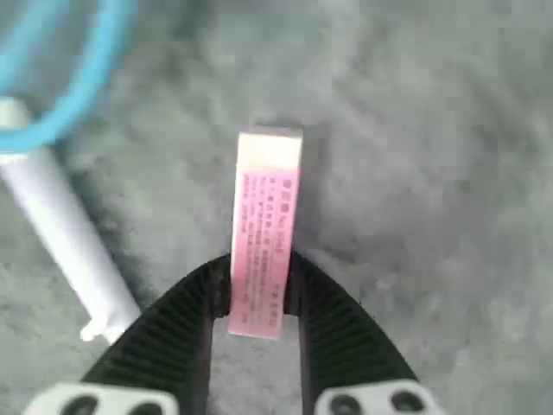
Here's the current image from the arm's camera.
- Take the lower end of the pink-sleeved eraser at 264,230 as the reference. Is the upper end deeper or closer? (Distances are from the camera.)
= closer
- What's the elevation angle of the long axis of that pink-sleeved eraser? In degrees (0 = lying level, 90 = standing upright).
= 3 degrees
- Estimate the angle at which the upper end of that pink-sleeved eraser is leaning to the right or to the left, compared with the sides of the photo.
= to the right by 5 degrees
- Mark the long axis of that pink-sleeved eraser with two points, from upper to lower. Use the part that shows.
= 273,127 and 253,337
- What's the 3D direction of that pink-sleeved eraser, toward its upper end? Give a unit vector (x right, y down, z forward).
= x=0.10, y=-0.91, z=-0.41
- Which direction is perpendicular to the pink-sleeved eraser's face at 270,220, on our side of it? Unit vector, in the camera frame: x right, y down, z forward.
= x=-0.08, y=0.40, z=-0.91
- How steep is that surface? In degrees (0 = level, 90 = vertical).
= 5 degrees
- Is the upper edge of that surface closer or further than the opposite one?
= closer
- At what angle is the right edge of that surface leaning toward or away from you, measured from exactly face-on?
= toward me by 6 degrees
